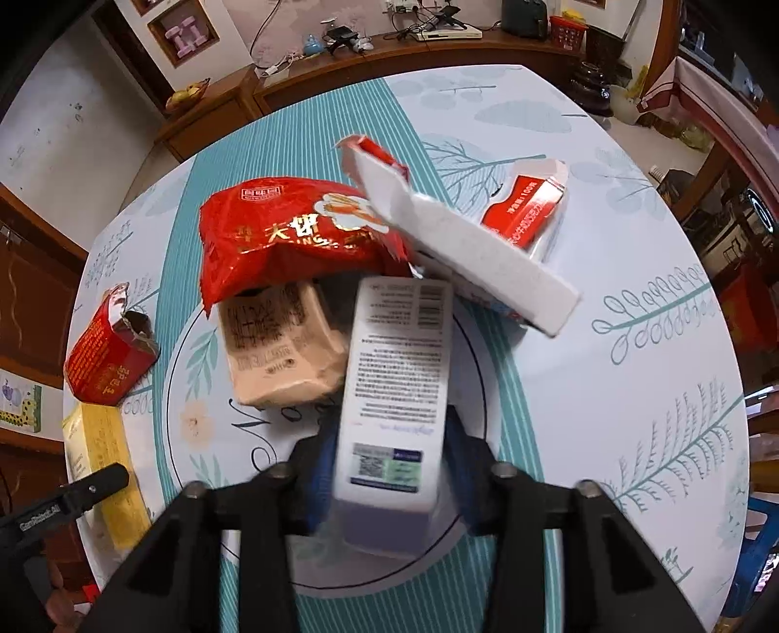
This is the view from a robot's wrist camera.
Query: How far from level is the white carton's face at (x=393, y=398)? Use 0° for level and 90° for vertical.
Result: 2°
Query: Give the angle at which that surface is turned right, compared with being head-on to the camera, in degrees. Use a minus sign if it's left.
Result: -7
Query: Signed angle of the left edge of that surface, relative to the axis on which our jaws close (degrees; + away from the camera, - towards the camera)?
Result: 7
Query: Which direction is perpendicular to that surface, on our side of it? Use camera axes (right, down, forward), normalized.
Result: x=-0.13, y=-0.34, z=-0.93
